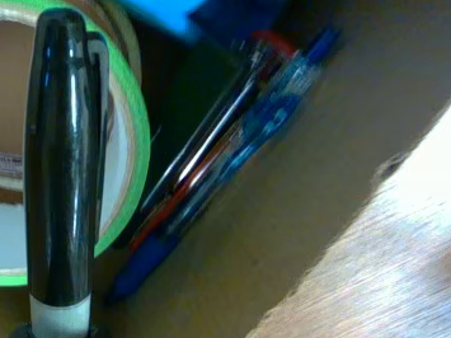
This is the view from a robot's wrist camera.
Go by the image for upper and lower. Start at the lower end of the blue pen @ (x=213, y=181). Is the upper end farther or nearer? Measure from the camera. nearer
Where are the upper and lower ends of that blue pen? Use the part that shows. (x=339, y=31) and (x=109, y=304)
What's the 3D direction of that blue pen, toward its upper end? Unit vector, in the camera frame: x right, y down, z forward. (0.59, -0.74, -0.32)
